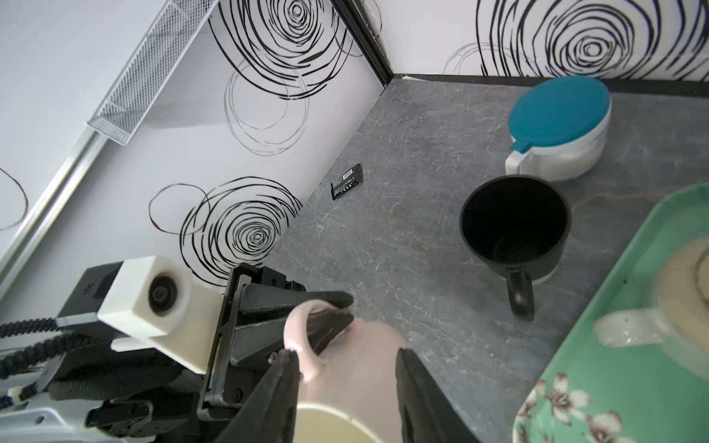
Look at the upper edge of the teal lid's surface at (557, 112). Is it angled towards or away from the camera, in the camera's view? away
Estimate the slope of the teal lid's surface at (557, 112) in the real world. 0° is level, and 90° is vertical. 3 deg
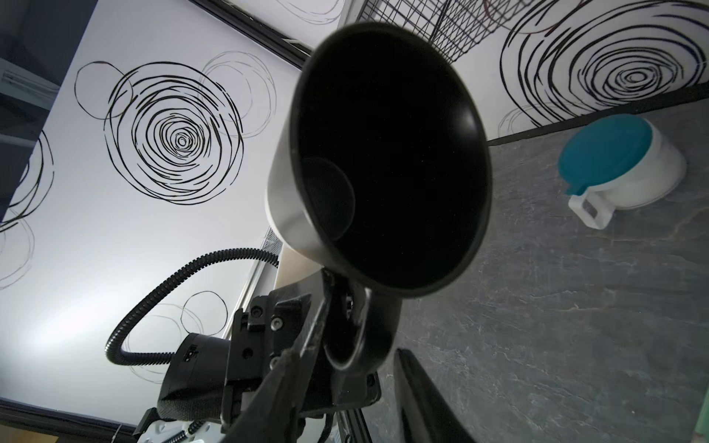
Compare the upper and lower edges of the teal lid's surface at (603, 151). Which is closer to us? lower
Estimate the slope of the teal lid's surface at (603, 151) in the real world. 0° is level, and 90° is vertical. 3 deg
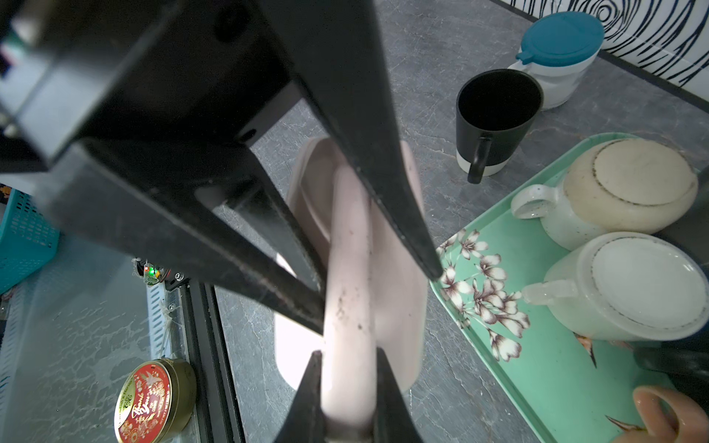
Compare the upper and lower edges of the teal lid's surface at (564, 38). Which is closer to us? lower
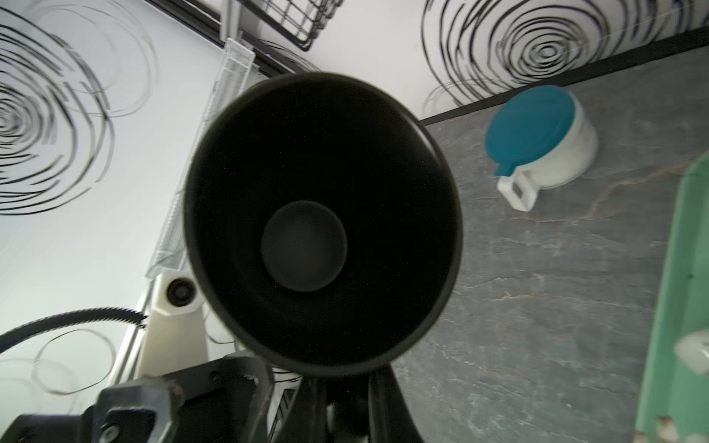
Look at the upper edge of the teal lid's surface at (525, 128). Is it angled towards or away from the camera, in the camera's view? away
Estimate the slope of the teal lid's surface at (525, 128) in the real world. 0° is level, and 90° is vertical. 3 deg
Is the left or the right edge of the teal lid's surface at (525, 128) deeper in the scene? left
